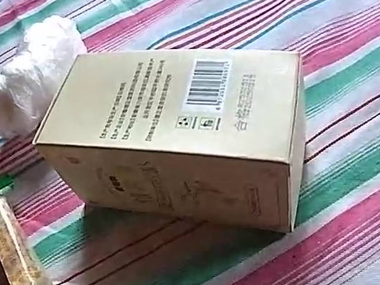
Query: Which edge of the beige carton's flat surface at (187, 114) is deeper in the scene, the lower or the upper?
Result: Upper.
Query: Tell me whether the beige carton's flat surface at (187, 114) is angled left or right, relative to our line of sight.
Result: Left.
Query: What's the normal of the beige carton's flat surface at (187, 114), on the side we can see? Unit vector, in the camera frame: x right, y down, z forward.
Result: x=-0.22, y=-0.56, z=-0.80
